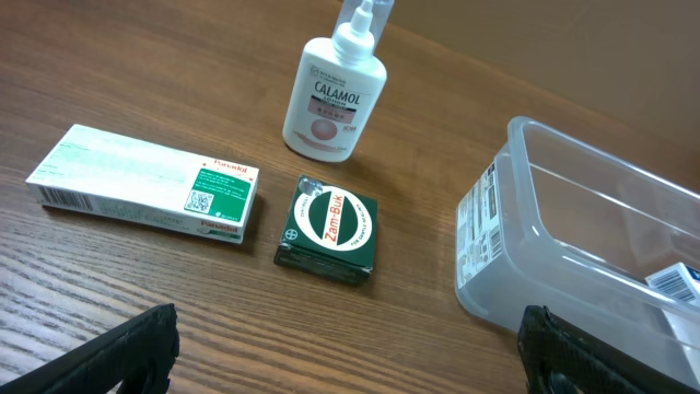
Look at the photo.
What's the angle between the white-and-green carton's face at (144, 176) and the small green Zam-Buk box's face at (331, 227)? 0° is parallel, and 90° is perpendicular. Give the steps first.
Normal (right, down, forward): [0.28, -0.59, -0.76]
Other normal: [0.33, -0.63, -0.70]
Result: 5 degrees
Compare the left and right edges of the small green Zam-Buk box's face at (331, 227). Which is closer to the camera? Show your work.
Normal (right, down, forward): [0.33, -0.63, -0.70]
Result: left
